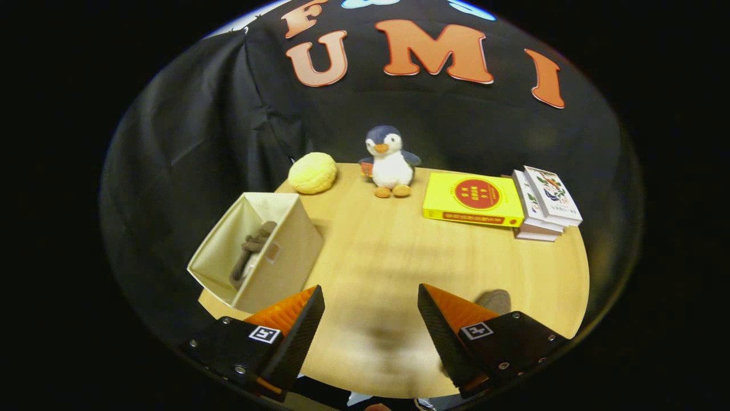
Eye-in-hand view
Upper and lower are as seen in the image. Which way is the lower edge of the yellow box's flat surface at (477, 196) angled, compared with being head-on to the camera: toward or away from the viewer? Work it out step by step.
Normal (right, down, forward): [-0.28, -0.70, -0.65]
Result: toward
